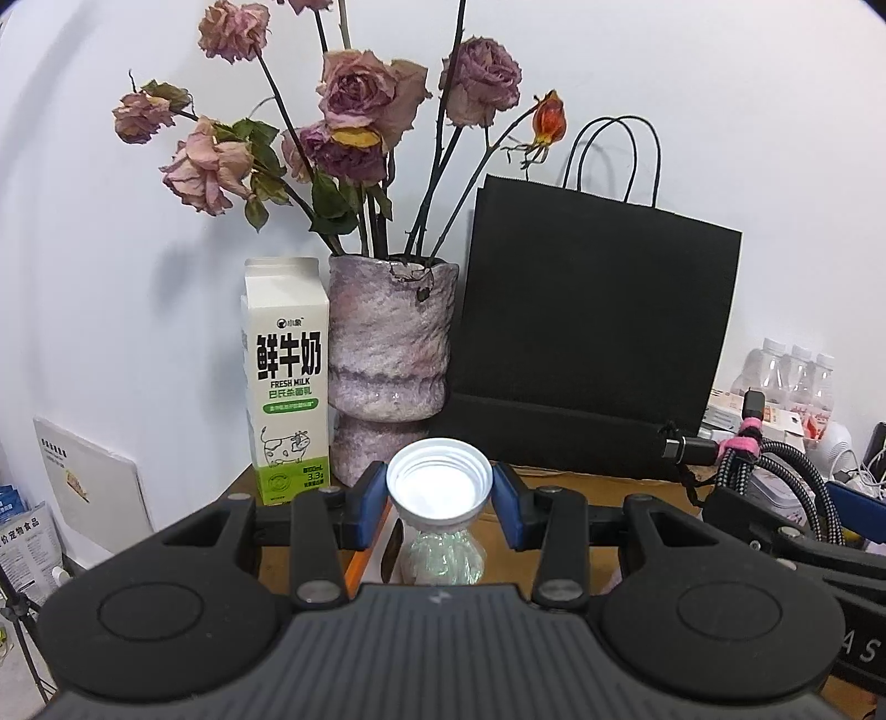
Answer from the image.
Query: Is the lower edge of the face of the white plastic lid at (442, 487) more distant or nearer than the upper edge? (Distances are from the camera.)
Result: Nearer.
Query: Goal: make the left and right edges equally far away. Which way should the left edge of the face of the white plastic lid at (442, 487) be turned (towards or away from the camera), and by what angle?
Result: Turn it 2° away from the camera.
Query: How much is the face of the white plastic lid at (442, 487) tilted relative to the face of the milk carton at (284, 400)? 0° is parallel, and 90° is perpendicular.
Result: 74°.
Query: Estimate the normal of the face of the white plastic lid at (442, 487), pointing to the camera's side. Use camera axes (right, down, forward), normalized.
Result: [0.03, -0.80, -0.60]
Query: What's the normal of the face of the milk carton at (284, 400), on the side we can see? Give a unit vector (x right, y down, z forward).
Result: [0.52, 0.28, -0.80]
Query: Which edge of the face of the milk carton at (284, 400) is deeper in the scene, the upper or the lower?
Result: Lower.
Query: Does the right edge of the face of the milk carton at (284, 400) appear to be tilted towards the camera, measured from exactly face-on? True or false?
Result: False.
